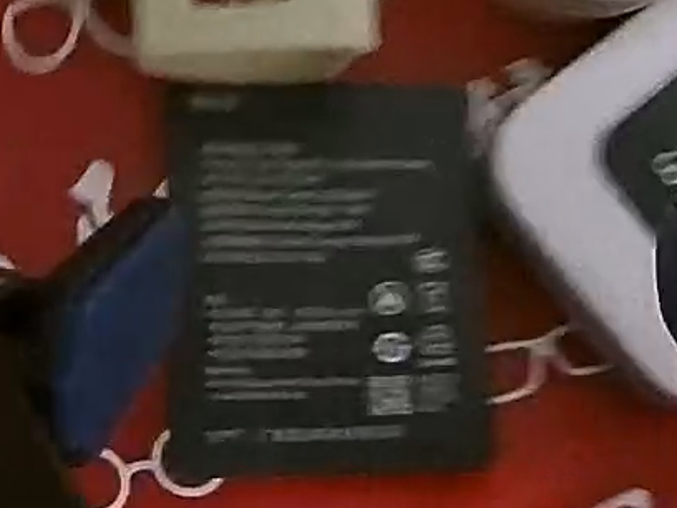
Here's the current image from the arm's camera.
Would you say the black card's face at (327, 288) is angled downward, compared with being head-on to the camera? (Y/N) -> N
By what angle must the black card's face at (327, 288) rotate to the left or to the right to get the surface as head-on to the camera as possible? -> Turn it 6° to the left.
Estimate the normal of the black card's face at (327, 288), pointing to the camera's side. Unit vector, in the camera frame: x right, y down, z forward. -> (0.12, -0.19, -0.97)
